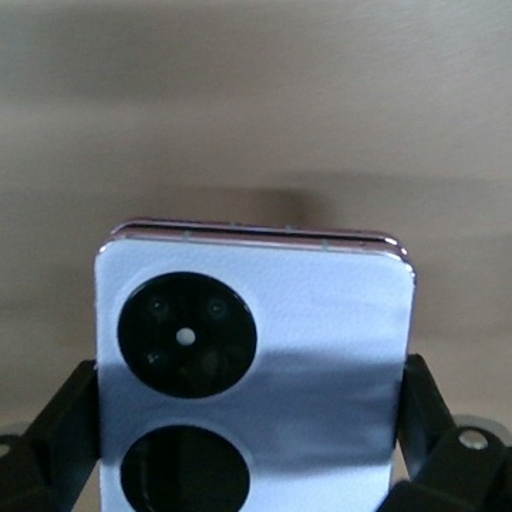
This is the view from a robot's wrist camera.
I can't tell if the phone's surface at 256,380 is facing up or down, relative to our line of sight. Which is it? down
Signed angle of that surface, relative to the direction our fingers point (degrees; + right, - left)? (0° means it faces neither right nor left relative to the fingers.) 0
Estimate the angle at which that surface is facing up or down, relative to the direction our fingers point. 5° down
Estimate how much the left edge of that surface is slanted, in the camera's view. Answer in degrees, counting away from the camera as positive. 2
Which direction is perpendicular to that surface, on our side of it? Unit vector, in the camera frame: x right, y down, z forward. x=-0.04, y=0.35, z=-0.94
